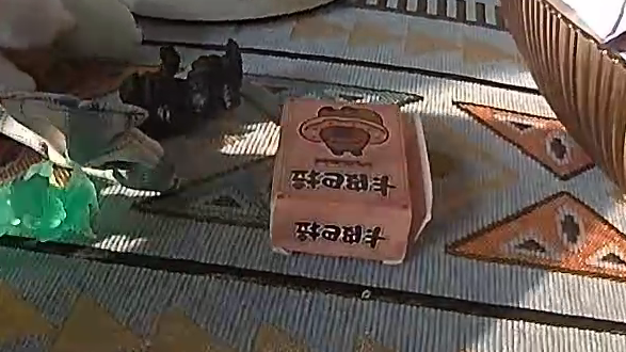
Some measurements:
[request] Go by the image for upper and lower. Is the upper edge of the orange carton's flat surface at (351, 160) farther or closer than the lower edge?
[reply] farther
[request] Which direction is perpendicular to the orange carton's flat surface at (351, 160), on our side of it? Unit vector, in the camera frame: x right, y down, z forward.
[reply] [0.06, -0.77, -0.64]
